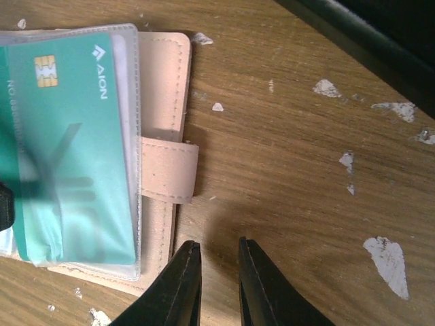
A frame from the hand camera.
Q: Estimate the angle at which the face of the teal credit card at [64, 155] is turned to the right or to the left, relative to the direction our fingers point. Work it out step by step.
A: Normal (right, down, forward): [-0.17, 0.12, -0.98]
Fingers: [0.00, -0.44, 0.90]
Result: 10 degrees left.
